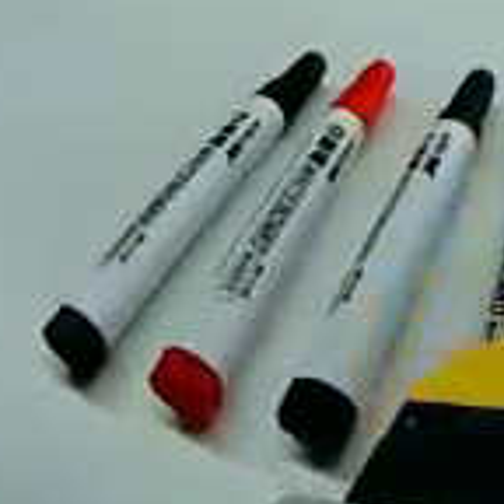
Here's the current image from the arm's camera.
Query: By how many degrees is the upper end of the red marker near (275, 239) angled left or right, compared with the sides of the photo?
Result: right by 31°
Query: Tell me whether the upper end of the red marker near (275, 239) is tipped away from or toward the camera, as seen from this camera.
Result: away from the camera
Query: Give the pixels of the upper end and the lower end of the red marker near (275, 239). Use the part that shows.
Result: (388, 63) and (171, 416)
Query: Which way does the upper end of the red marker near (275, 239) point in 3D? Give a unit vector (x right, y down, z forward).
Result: [0.45, -0.67, 0.59]
